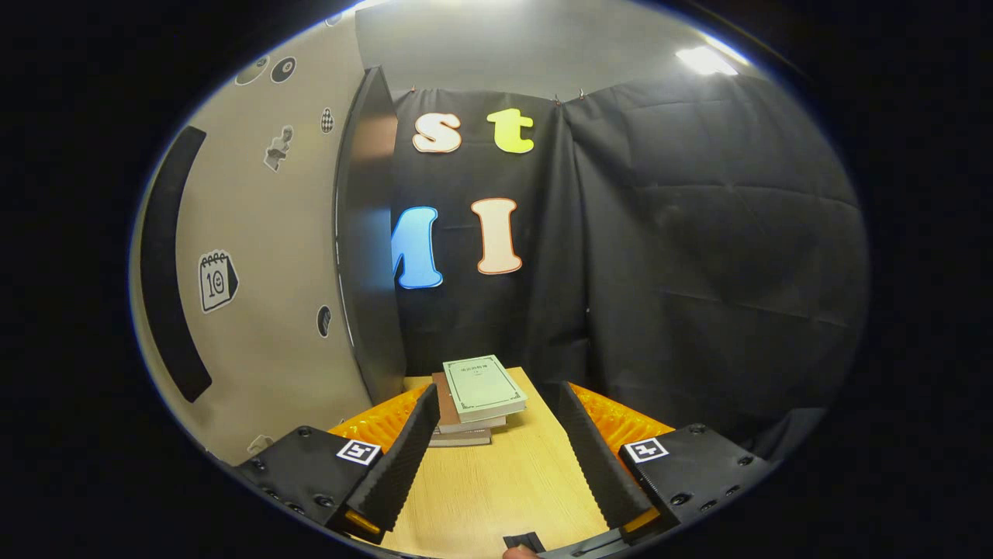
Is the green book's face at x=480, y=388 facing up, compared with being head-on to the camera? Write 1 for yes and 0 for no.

1

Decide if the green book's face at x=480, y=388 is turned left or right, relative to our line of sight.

Left.

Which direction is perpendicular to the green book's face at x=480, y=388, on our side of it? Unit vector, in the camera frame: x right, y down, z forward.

(-0.08, -0.99, -0.13)

